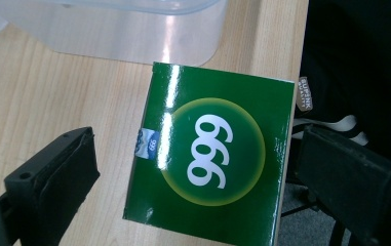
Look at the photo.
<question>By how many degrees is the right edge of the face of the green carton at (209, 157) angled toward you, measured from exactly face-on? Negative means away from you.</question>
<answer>-4</answer>
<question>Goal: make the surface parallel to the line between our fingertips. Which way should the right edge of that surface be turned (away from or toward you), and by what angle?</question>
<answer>turn it away from me by 6°</answer>
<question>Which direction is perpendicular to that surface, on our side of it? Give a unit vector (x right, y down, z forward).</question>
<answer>(0.00, -0.13, -0.99)</answer>
